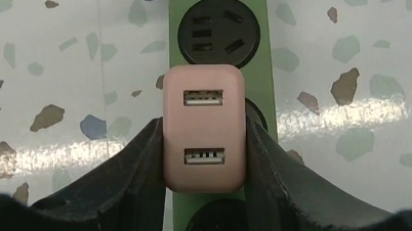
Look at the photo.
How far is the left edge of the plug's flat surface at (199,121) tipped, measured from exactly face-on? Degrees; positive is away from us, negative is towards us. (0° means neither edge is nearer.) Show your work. Normal (right, down, forward): x=-0.04, y=-0.11, z=-0.99
Result: 3
